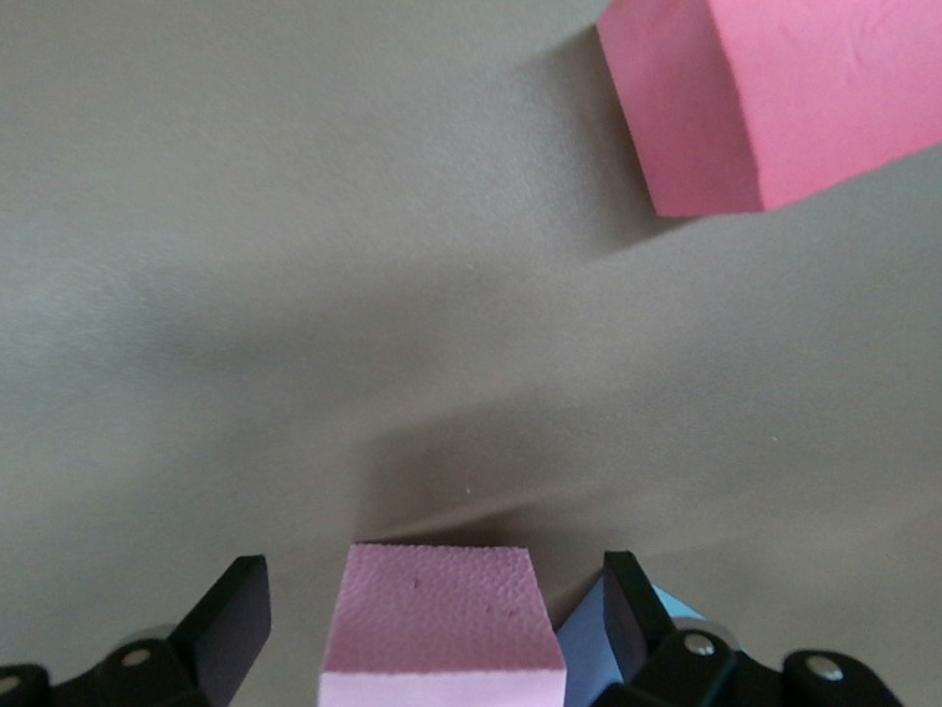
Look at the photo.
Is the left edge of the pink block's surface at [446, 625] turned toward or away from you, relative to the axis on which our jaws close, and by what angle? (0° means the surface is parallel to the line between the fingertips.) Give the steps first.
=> Normal (right, down, forward): x=0.04, y=-0.97, z=-0.22
Line between the fingertips: x=1.00, y=-0.01, z=0.00
Result: 3 degrees toward me
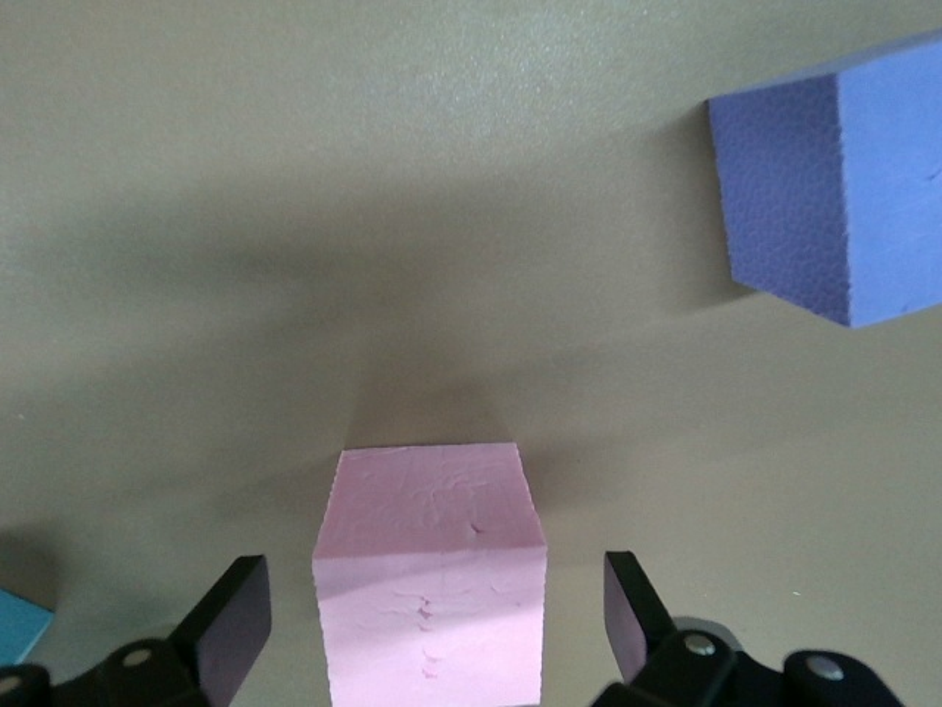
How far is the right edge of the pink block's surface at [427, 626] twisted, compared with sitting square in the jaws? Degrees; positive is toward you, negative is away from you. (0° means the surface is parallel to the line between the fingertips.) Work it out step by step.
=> Normal (right, down, forward): x=0.04, y=0.31, z=-0.95
Line between the fingertips: x=1.00, y=-0.01, z=0.00
Result: -2
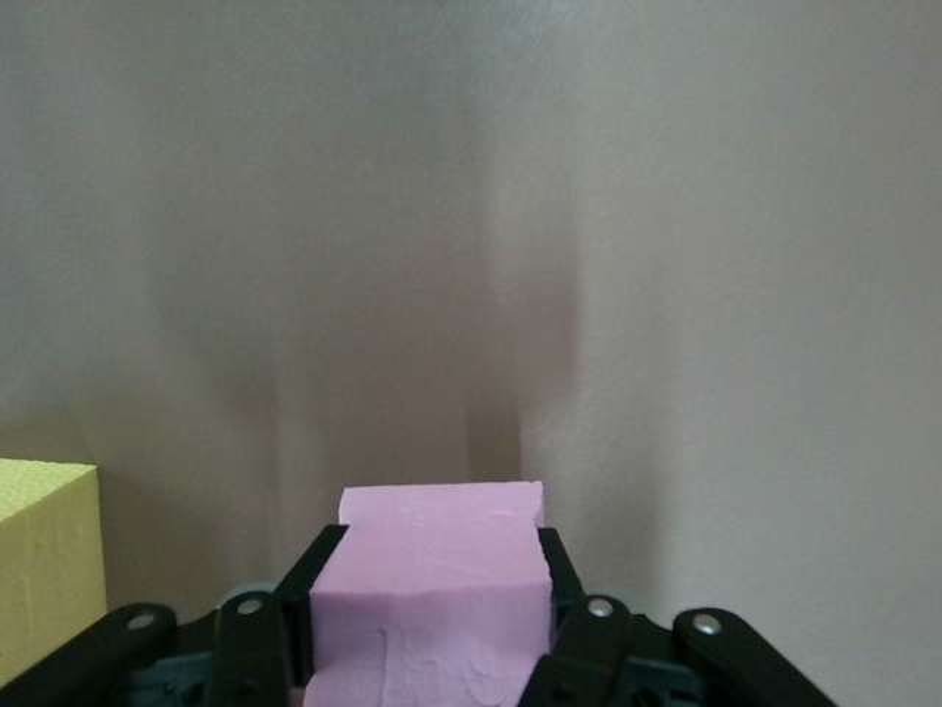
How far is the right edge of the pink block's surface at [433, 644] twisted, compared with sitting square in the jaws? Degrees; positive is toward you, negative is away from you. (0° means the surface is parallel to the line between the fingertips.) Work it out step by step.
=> Normal (right, down, forward): x=0.05, y=0.07, z=-1.00
Line between the fingertips: x=1.00, y=-0.02, z=-0.01
Result: -4
